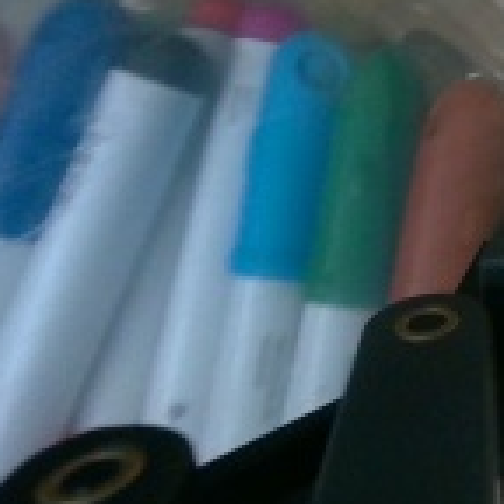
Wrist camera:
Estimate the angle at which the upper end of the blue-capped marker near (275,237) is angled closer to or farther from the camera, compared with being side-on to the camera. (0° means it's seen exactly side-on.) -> closer by 2°
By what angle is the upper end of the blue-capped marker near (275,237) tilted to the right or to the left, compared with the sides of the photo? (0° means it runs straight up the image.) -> right by 10°
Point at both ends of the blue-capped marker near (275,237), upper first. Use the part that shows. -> (312,34) and (237,456)
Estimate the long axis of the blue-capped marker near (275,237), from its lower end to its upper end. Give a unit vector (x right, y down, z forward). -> (0.13, -0.99, -0.05)
